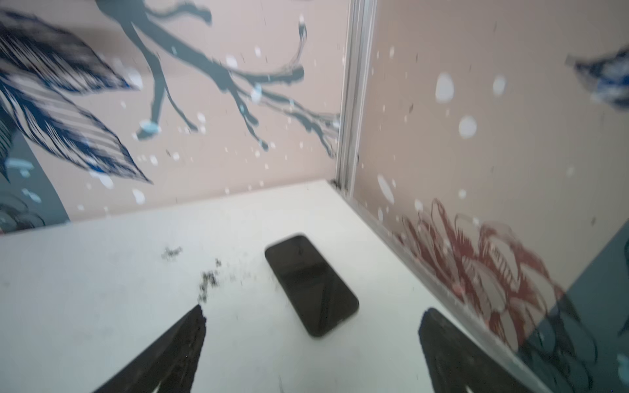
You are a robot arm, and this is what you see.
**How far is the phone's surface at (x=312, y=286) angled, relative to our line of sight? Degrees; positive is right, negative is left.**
-1

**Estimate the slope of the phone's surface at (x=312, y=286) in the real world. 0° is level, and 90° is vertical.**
5 deg.

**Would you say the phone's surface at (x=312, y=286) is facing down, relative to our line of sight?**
No.

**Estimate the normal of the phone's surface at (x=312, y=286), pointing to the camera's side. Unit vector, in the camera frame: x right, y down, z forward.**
[-0.01, -0.82, -0.57]

